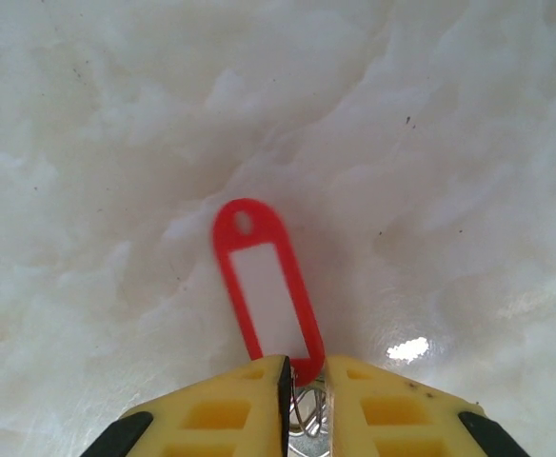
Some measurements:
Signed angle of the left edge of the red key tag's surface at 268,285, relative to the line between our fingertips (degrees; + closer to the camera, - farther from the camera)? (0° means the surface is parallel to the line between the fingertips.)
2

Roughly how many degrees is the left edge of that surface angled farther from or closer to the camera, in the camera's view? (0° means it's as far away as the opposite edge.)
farther by 3 deg

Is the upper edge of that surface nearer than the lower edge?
yes

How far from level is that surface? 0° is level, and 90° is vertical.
2 deg

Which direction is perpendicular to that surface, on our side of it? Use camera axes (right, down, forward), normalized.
[-0.03, 0.11, -0.99]

